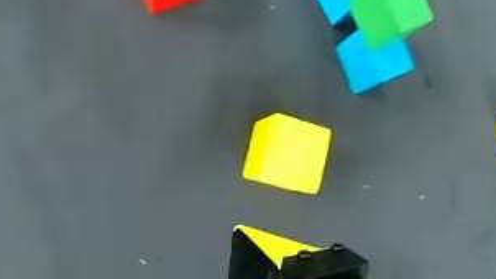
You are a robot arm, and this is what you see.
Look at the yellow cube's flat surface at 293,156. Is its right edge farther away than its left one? yep
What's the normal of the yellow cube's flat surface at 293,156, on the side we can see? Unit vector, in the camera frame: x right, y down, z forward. (0.27, -0.06, -0.96)
